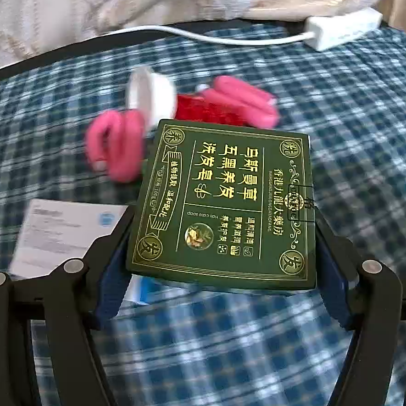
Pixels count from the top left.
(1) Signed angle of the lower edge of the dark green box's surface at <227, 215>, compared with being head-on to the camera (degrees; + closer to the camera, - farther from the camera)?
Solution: 20
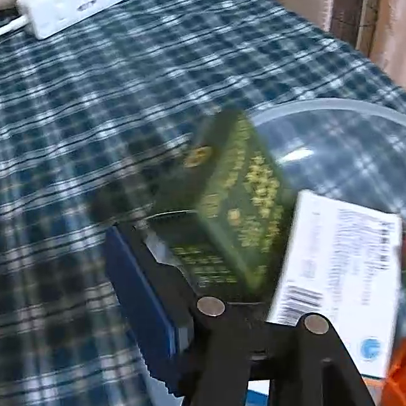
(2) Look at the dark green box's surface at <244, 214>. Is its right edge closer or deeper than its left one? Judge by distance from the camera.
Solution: deeper
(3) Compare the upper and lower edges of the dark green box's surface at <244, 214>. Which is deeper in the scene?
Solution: upper
